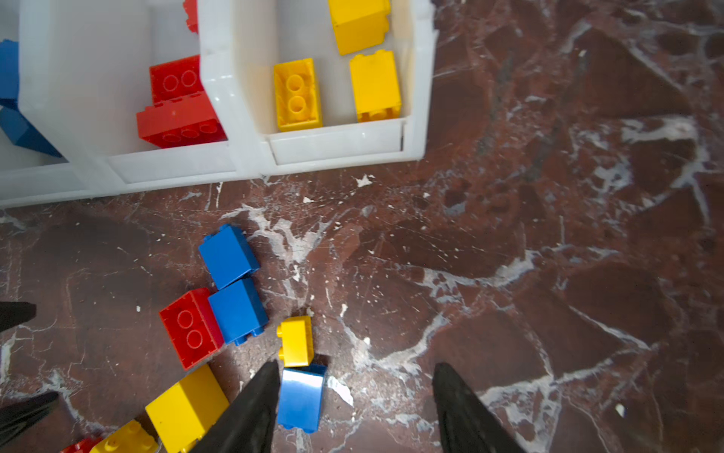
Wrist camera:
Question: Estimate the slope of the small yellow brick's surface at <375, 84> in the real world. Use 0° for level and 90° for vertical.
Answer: 1°

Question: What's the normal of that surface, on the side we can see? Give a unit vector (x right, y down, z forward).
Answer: (-0.06, -0.06, -1.00)

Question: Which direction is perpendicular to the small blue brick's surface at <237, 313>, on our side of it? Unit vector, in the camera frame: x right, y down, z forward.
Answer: (-0.08, -0.07, -0.99)

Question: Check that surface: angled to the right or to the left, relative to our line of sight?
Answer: to the left

